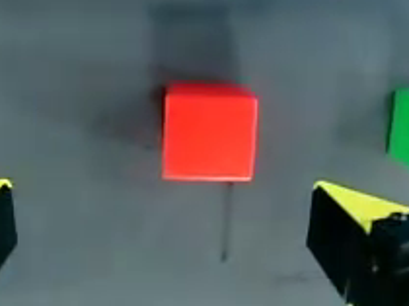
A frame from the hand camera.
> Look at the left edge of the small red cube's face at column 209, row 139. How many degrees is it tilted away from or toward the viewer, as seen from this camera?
6° toward the viewer.
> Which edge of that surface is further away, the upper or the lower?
The lower edge.
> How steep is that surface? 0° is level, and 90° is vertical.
1°.
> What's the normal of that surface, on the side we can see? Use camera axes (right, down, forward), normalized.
x=0.09, y=0.29, z=-0.95
